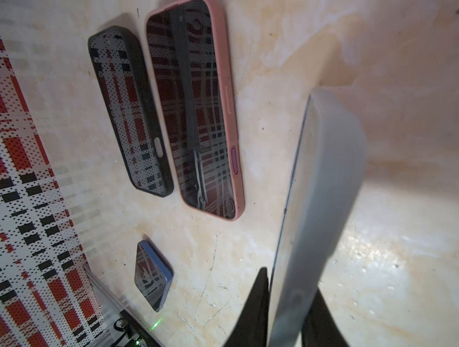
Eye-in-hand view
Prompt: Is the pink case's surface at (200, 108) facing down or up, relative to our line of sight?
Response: Down.

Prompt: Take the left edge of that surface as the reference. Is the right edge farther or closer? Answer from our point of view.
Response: Closer.

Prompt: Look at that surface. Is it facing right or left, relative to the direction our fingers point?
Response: Left.

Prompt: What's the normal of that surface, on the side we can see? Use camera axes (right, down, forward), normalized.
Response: x=-0.67, y=0.33, z=-0.67

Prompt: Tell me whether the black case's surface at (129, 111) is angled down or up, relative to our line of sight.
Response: Down.

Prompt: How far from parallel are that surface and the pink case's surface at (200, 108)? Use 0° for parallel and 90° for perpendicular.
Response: 4°.

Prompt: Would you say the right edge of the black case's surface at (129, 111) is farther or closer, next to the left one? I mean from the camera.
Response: Closer.

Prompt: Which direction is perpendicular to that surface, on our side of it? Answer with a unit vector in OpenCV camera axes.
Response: x=-0.62, y=0.36, z=-0.70

